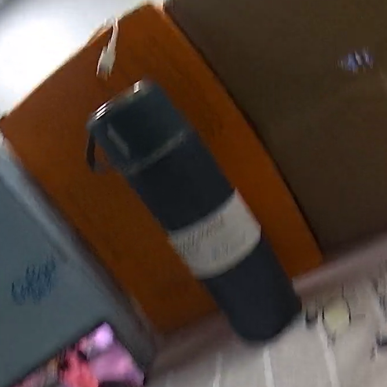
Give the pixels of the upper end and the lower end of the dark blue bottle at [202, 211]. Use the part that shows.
[116, 95] and [279, 334]
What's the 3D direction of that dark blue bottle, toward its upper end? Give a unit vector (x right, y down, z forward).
[-0.54, -0.82, -0.20]
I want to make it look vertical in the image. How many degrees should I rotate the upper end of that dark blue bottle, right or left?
Turn it 34 deg right.
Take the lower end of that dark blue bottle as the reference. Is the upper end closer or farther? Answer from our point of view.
Closer.
